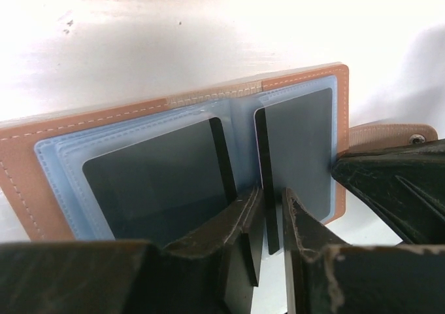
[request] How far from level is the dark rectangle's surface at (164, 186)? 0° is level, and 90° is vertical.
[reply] 2°.
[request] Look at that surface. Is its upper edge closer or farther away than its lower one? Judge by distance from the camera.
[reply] Closer.
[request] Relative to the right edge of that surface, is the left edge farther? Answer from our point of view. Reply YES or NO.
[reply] NO
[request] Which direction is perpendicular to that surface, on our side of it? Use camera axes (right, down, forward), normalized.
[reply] x=0.39, y=0.28, z=-0.88
